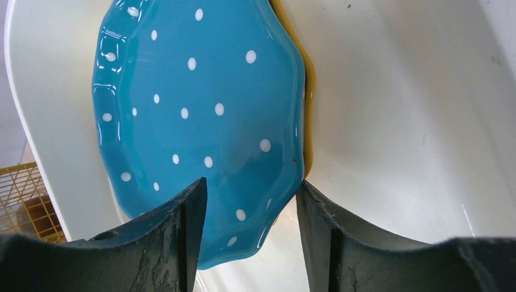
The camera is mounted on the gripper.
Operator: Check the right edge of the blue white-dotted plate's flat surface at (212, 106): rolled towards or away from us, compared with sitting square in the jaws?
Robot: towards
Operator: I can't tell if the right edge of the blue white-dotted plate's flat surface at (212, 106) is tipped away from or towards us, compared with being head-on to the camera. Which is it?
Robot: towards
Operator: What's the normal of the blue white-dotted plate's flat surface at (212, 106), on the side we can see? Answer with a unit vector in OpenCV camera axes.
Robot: (-0.55, 0.15, -0.82)
